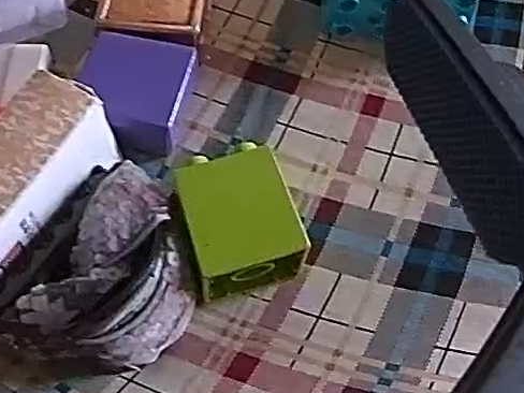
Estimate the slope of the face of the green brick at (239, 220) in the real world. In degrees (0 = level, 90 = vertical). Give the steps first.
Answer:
Normal (right, down, forward): x=0.04, y=-0.37, z=-0.93
Up: x=-0.02, y=-0.41, z=-0.91
Result: 4 degrees
